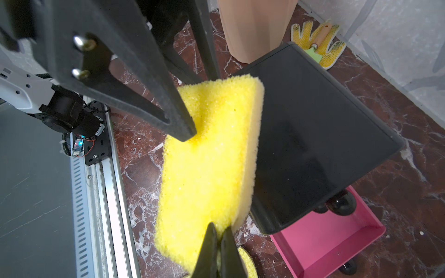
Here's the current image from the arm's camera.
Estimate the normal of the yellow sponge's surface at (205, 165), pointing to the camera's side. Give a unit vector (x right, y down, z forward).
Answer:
[-0.54, -0.15, -0.83]
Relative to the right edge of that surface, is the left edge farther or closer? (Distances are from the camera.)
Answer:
Farther
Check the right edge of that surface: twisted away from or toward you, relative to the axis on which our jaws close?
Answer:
Toward
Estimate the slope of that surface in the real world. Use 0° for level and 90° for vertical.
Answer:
29 degrees
